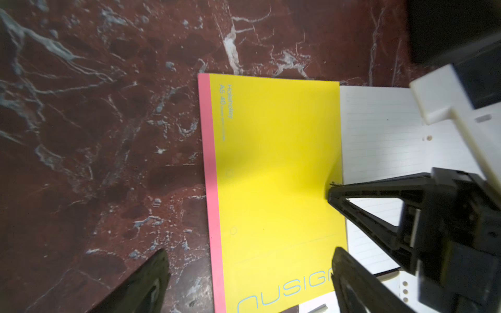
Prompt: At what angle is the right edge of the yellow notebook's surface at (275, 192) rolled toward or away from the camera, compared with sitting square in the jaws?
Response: 18 degrees away

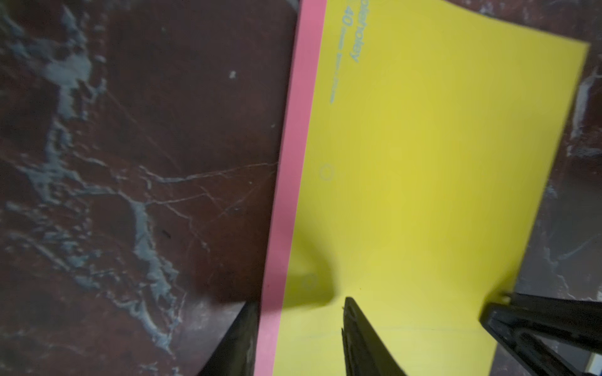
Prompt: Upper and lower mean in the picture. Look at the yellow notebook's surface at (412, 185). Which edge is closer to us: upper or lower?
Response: Upper

